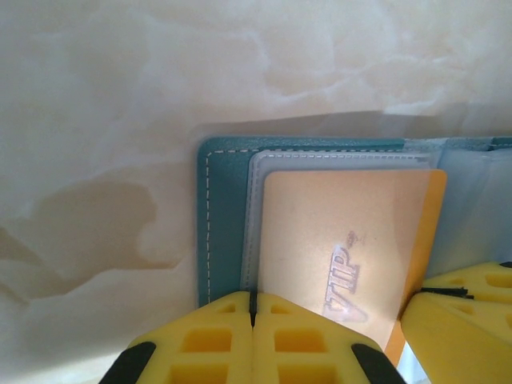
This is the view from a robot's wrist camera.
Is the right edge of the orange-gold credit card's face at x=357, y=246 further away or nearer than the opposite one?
Further away.
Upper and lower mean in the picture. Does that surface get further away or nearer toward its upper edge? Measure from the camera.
Nearer.
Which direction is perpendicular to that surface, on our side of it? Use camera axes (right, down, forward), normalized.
(0.22, 0.31, -0.93)
